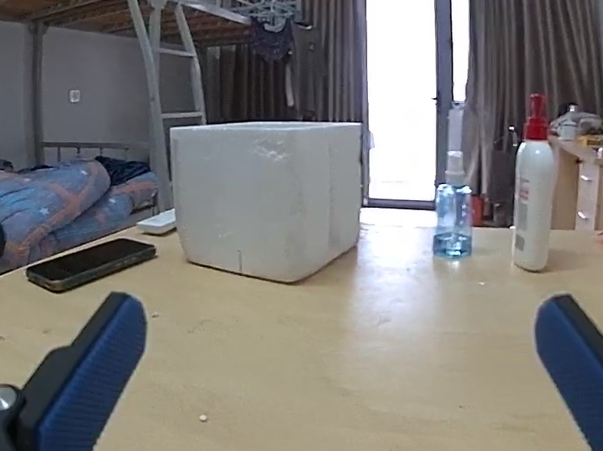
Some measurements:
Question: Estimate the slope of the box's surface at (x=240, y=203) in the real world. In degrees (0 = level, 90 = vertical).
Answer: 89 deg.

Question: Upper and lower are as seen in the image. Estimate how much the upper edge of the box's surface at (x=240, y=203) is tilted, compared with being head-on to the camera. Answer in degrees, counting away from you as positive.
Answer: -14

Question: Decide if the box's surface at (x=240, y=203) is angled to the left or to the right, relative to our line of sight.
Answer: Left.

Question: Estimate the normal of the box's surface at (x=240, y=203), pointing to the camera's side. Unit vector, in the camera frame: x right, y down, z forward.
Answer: x=-0.48, y=0.23, z=-0.85

